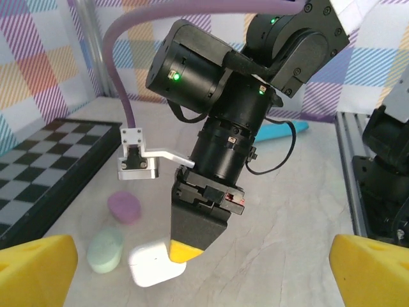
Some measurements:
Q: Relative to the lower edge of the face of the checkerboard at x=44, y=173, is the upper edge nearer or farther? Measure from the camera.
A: farther
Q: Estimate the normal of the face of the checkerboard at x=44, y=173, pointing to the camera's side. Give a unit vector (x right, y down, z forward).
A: (-0.02, -0.81, -0.58)
